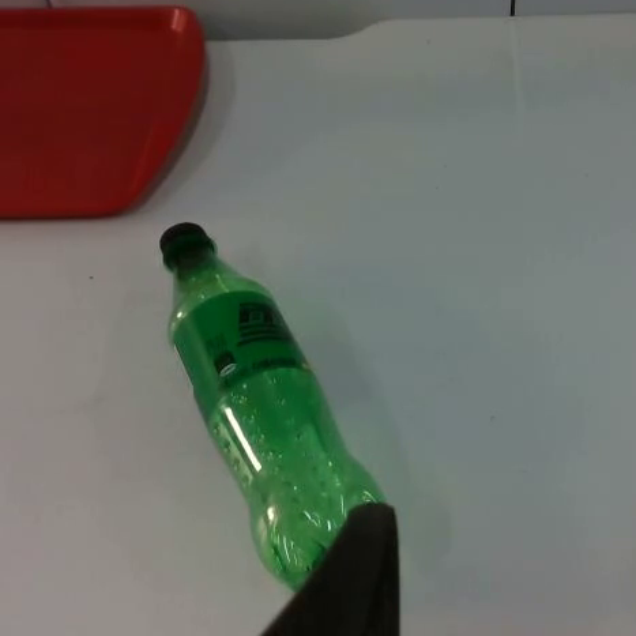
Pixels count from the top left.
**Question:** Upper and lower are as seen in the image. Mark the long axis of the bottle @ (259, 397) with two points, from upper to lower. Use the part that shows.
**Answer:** (181, 223) and (334, 571)

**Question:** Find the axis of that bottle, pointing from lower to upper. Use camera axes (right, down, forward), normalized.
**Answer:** [-0.36, -0.68, 0.64]

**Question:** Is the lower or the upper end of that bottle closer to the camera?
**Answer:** the lower end

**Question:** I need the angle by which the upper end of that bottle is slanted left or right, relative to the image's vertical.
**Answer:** 24° left

